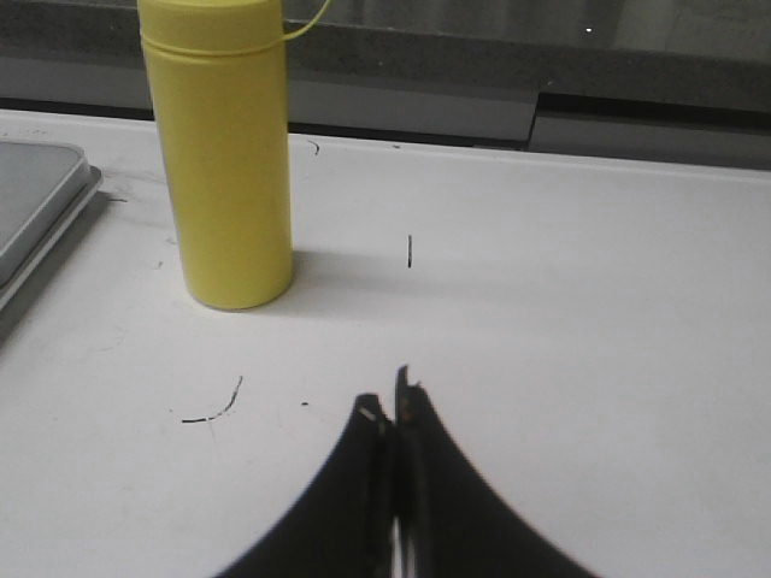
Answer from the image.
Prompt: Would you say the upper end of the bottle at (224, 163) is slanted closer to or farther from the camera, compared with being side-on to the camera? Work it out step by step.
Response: Ends: upper (205, 0); lower (241, 308)
Axis, lower to upper (right, down, forward): x=0.07, y=-0.76, z=-0.64
Result: closer to the camera

